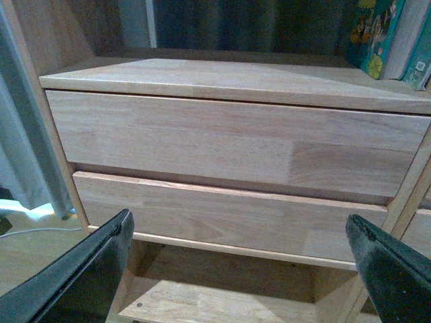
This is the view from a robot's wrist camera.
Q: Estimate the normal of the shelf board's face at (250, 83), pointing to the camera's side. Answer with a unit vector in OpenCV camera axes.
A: x=0.01, y=-0.85, z=-0.53
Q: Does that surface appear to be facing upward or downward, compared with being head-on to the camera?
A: upward
